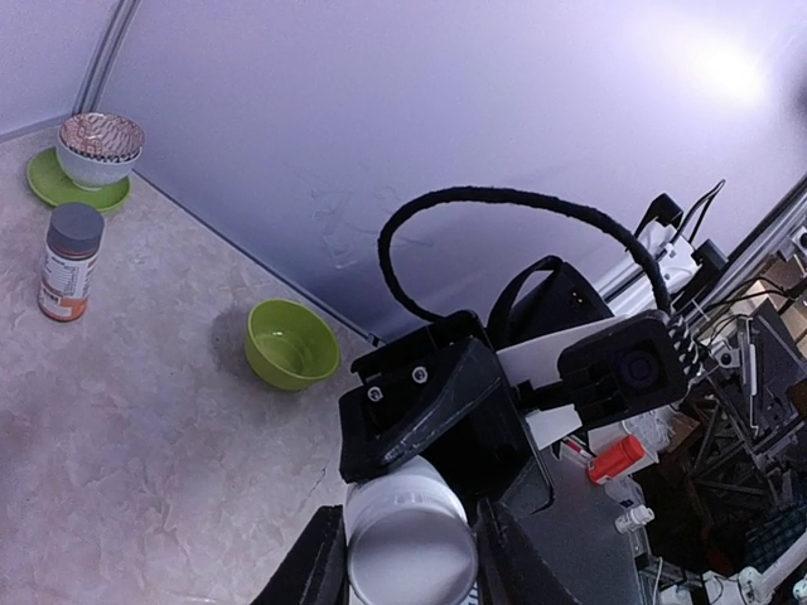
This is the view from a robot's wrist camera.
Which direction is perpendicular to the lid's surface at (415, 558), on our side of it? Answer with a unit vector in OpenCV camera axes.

(0.02, -0.11, -0.99)

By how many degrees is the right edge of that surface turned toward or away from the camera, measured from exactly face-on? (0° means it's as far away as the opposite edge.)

3 degrees away from the camera

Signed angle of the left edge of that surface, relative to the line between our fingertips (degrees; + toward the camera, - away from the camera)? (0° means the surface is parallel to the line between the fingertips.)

2

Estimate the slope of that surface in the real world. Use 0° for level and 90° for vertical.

57 degrees

